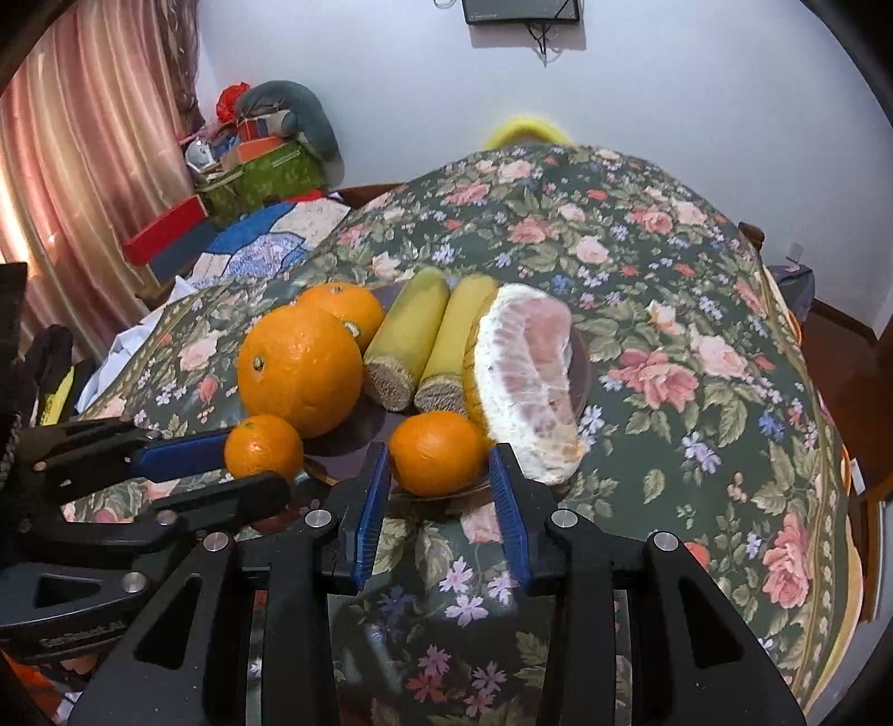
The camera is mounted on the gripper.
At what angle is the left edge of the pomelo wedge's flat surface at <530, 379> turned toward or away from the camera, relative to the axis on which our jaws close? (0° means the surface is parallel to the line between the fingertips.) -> 16 deg toward the camera.
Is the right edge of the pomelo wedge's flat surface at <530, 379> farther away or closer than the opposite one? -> Farther away.
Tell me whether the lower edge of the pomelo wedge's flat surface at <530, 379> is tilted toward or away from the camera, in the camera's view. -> Toward the camera.
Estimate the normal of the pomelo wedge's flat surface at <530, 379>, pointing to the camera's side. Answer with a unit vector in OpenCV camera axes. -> (0.31, -0.57, -0.76)
